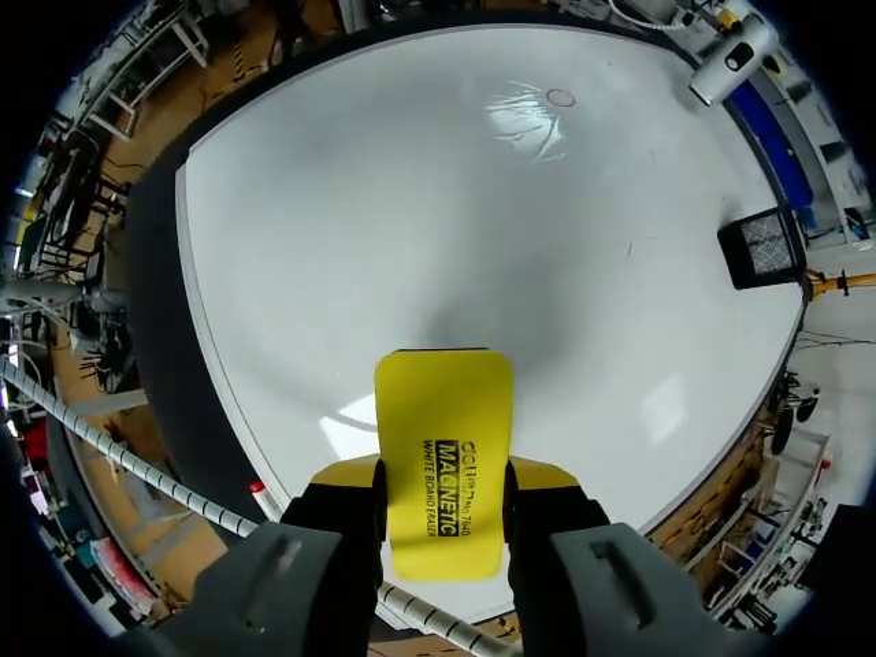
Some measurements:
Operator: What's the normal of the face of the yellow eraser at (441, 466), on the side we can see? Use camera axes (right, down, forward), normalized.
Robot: (-0.05, -0.12, -0.99)
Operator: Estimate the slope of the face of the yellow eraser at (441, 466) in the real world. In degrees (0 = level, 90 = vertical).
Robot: 6 degrees.
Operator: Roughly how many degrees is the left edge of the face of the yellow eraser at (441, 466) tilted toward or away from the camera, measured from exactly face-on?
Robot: 2 degrees away.
